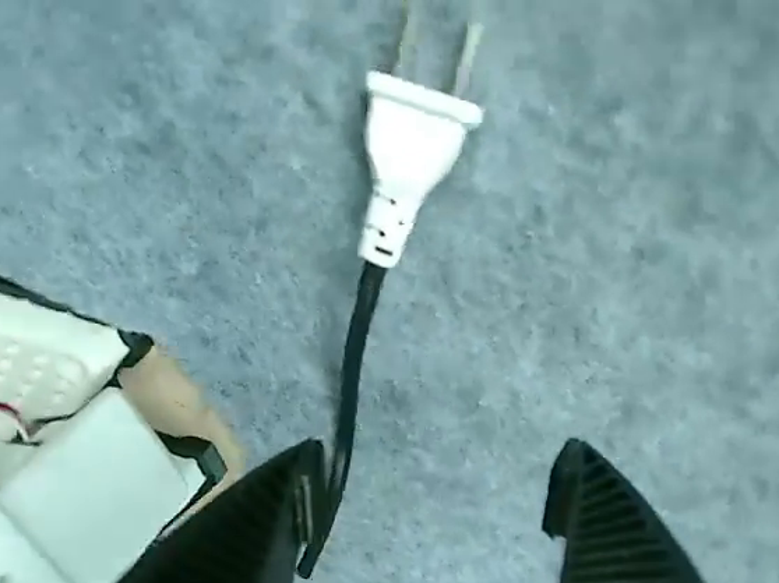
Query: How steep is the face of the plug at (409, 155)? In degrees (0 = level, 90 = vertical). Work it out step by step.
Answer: Normal (right, down, forward): [-0.18, 0.37, -0.91]
Up: [-0.26, 0.44, -0.86]
Result: 7°.
